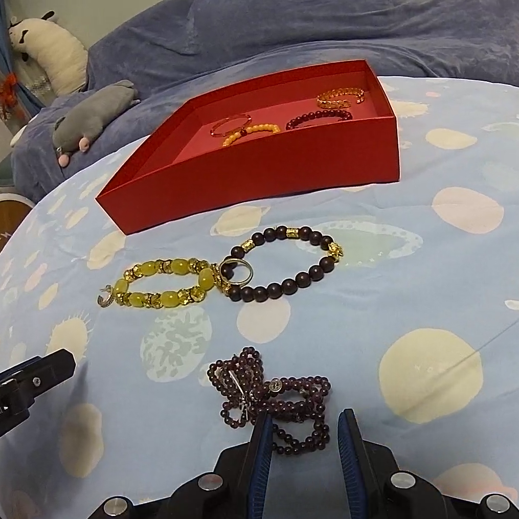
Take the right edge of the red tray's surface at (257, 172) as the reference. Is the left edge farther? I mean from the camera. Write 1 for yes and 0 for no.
1
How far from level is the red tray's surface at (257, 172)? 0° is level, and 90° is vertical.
89 degrees
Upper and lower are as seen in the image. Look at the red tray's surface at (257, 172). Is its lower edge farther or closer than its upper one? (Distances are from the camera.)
farther
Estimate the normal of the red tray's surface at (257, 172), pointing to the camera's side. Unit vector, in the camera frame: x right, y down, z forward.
[-0.14, 0.75, -0.65]
